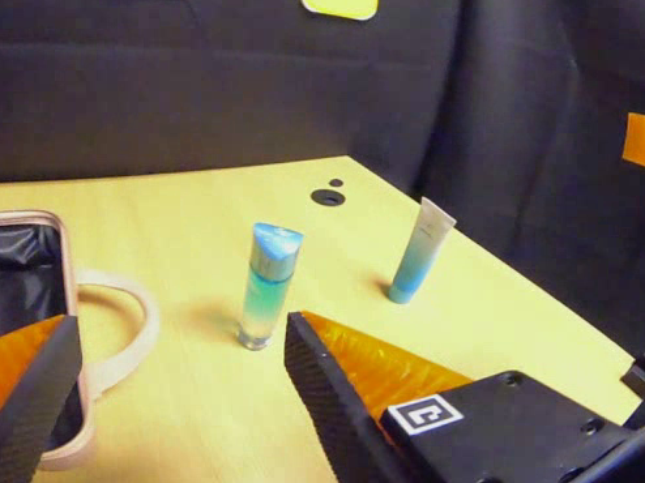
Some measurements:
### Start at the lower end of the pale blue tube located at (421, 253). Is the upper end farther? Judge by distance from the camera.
no

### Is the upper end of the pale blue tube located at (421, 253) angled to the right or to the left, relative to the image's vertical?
right

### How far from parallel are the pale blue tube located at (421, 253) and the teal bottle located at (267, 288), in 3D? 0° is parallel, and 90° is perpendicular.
4°

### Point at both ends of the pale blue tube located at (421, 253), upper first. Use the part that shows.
(442, 202) and (397, 303)

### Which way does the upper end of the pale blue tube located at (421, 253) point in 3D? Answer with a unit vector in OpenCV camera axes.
(0.11, -0.70, -0.71)

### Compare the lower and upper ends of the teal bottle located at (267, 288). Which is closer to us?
the upper end

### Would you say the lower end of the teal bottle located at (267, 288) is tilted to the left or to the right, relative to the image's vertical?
left

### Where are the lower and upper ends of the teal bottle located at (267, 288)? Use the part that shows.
(252, 350) and (280, 225)

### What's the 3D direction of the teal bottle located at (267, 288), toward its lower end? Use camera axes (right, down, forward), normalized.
(-0.18, 0.72, 0.67)

